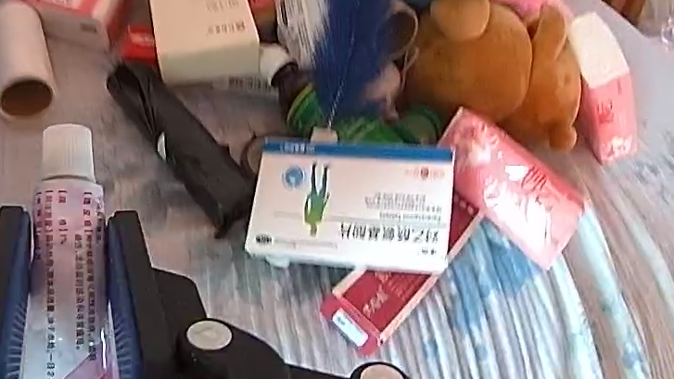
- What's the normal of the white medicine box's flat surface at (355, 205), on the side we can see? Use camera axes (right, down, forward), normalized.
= x=-0.07, y=-0.33, z=-0.94
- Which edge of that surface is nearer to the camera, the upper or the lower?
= lower
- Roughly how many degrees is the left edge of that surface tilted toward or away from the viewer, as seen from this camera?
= 2° away
